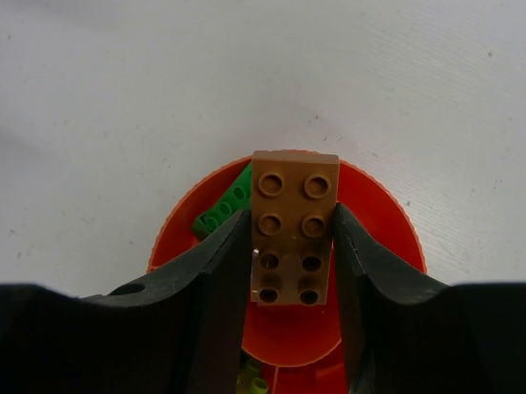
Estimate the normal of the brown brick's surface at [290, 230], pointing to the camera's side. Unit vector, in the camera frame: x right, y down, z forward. (-0.09, 0.38, -0.92)
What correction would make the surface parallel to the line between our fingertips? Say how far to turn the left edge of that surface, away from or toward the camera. Turn it 1 degree away from the camera.
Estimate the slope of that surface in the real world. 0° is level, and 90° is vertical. 28 degrees.
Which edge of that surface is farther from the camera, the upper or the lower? Lower.
